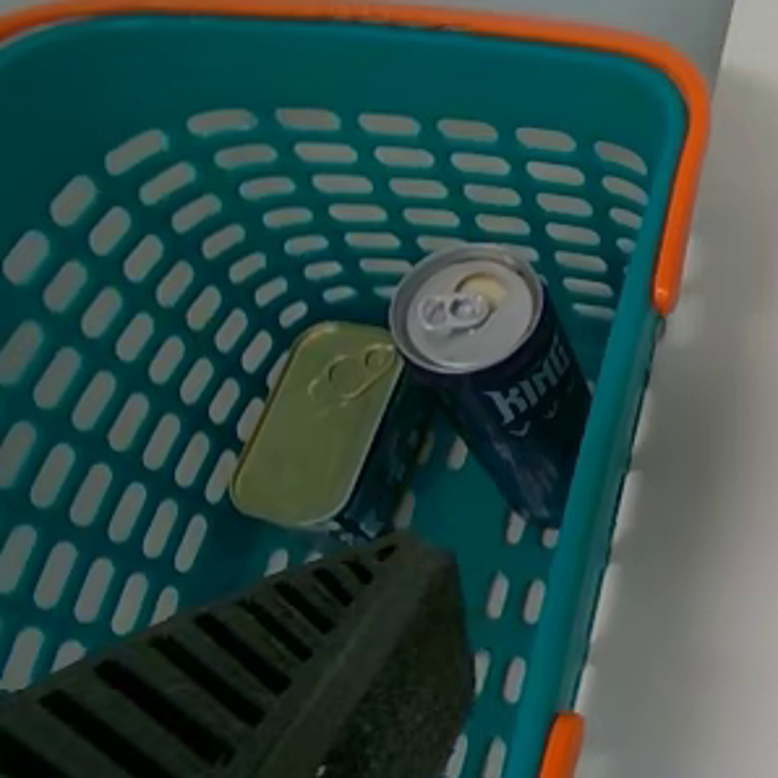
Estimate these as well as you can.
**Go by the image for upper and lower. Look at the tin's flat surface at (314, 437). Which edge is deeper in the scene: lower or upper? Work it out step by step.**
Normal (right, down, forward): [-0.41, -0.52, -0.75]
Result: The upper edge

